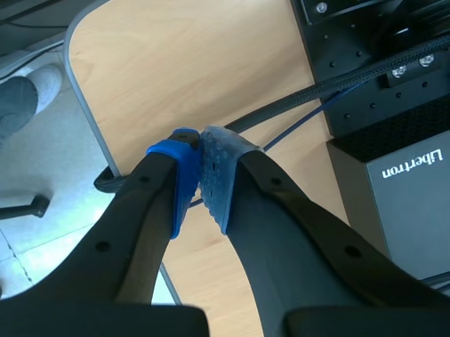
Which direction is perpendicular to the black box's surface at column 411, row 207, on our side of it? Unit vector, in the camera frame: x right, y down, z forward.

(0.18, 0.33, -0.93)

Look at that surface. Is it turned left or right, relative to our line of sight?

Right

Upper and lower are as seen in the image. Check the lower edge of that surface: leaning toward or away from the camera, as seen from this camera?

Away

